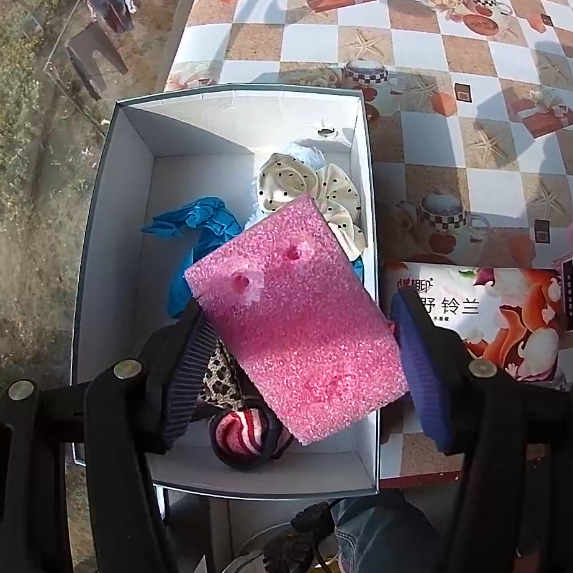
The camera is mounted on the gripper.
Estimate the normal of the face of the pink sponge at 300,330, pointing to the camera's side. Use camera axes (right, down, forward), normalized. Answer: x=-0.01, y=0.20, z=-0.98
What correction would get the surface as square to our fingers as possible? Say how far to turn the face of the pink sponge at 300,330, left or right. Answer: Turn it left by 1 deg
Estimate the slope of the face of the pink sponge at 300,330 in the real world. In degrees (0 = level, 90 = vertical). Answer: 19 deg
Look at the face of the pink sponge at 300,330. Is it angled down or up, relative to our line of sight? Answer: Down
